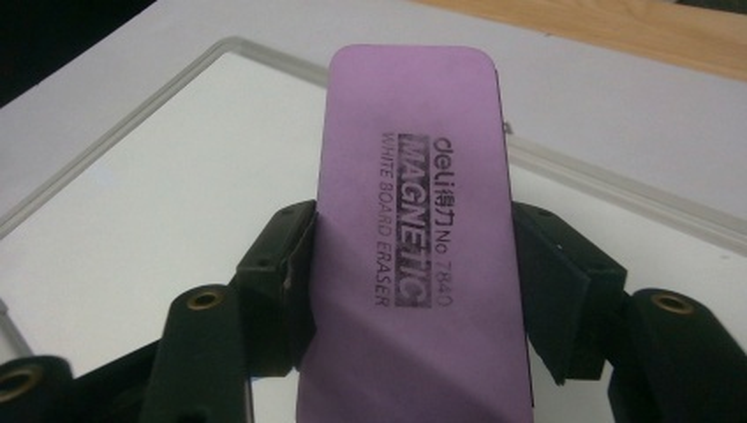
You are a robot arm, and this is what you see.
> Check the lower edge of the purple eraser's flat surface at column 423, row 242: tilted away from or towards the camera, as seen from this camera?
Towards.
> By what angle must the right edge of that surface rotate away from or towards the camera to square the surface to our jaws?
Turn it away from the camera by 4 degrees.
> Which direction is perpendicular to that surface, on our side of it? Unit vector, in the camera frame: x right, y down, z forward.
[-0.05, -0.31, -0.95]
